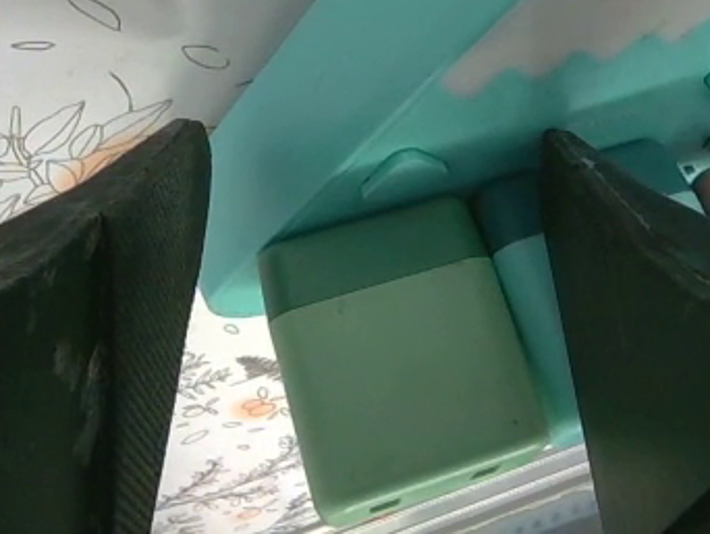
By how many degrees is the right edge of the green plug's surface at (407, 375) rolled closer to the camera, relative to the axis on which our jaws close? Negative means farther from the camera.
2
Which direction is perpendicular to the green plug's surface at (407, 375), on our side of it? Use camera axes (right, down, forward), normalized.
[-0.06, -0.24, -0.97]
